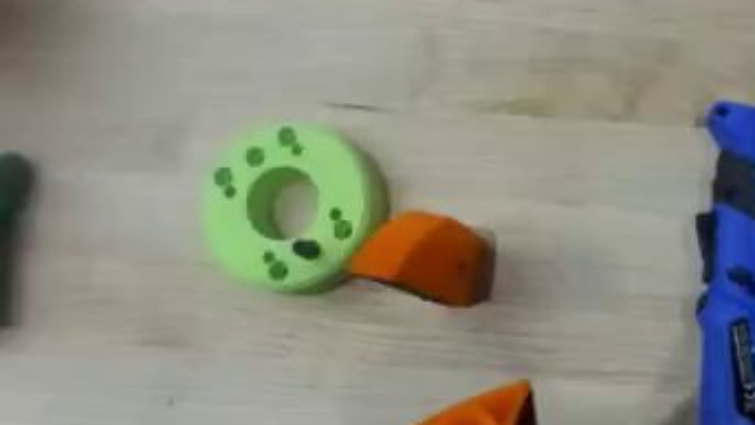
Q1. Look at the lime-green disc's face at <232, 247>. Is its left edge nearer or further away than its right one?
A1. Further away.

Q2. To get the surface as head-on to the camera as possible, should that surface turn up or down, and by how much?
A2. Turn it down by 13°.

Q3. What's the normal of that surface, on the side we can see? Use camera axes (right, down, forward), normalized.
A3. x=-0.42, y=-0.23, z=-0.88

